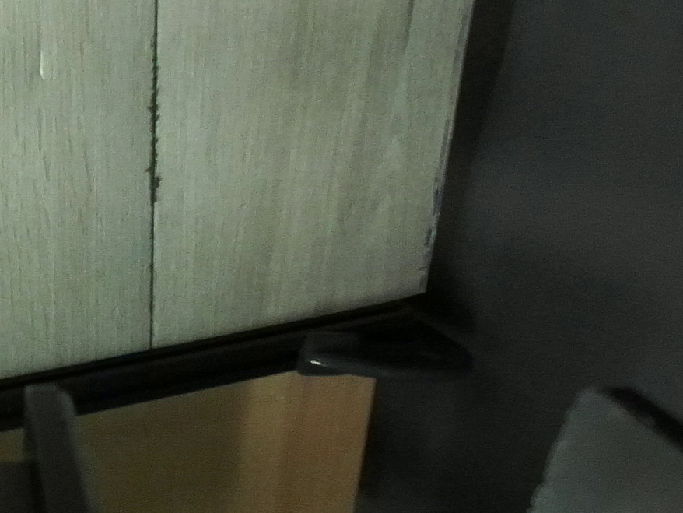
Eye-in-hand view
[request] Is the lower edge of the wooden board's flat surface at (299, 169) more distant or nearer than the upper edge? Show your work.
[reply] Normal (right, down, forward): [0.57, 0.33, -0.75]
Result: More distant
